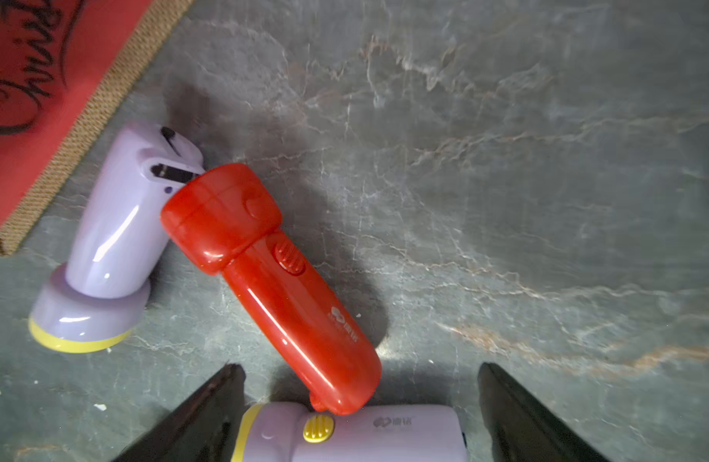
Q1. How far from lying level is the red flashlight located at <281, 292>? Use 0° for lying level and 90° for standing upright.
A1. 5°

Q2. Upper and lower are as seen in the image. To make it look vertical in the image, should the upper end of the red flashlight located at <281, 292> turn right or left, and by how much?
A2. turn it 38° right

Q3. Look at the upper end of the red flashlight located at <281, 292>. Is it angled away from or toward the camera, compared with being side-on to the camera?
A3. toward the camera

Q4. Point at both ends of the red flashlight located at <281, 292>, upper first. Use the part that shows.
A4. <194, 179> and <366, 402>

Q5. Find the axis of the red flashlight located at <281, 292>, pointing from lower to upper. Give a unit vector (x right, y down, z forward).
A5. x=-0.59, y=-0.79, z=-0.12

